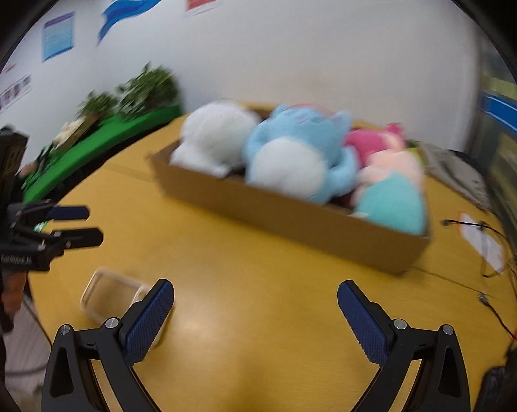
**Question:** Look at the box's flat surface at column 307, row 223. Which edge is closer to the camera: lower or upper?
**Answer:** The upper edge

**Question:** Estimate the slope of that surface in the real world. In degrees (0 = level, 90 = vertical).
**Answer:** 82°

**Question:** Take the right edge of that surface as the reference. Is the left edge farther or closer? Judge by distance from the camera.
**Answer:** Farther

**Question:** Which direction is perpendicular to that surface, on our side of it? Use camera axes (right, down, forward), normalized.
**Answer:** (-0.43, 0.68, -0.59)

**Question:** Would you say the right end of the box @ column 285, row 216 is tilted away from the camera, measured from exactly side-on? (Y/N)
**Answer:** N

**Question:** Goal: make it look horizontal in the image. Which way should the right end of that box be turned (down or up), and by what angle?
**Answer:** Turn it 19° up

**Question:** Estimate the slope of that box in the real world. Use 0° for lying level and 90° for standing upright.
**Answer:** 3°

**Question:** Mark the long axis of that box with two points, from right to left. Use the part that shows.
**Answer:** column 421, row 267 and column 145, row 171

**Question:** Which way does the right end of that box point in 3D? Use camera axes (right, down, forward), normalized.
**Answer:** (0.90, 0.30, -0.30)

